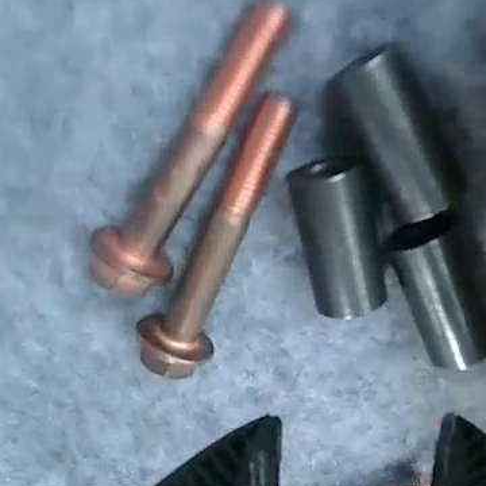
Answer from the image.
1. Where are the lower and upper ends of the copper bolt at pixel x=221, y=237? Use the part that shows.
x=156, y=373 and x=286, y=98
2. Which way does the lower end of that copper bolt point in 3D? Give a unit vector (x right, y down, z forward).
(-0.42, 0.85, 0.33)
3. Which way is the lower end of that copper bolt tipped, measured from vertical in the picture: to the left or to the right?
to the left
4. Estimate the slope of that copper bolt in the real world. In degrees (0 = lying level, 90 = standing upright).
4°
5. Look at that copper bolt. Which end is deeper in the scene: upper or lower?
the lower end
